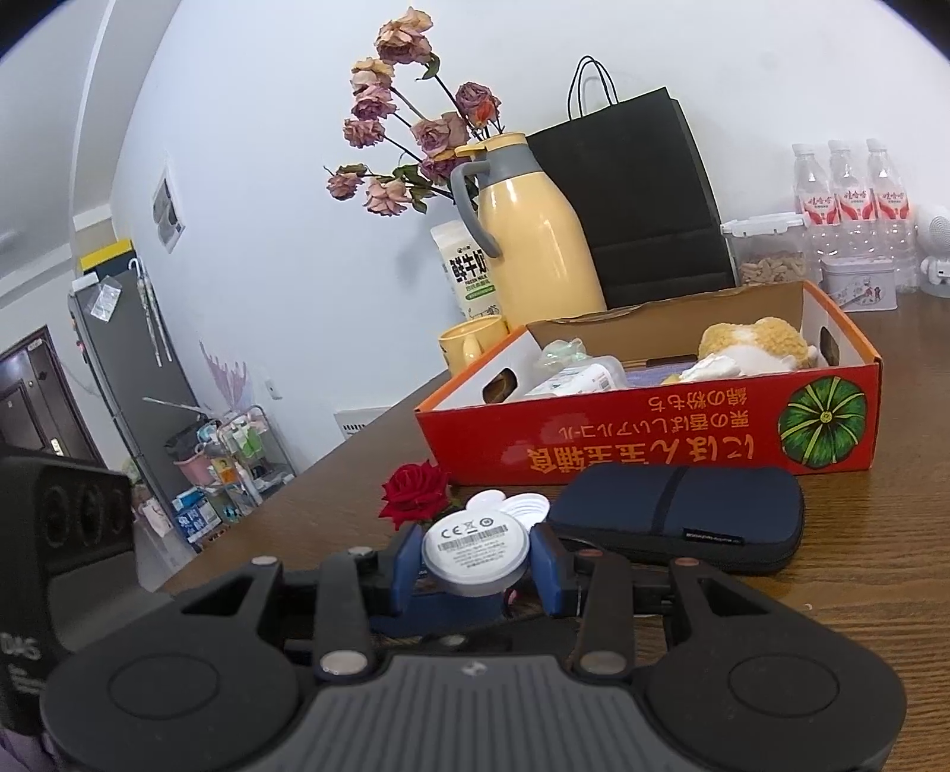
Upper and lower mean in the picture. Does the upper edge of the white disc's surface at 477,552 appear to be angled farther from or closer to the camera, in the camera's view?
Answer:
Farther.
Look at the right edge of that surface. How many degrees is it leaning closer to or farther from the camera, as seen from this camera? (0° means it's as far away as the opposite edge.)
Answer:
8° closer.
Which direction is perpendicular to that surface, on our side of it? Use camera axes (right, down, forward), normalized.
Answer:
[-0.11, -0.87, -0.48]
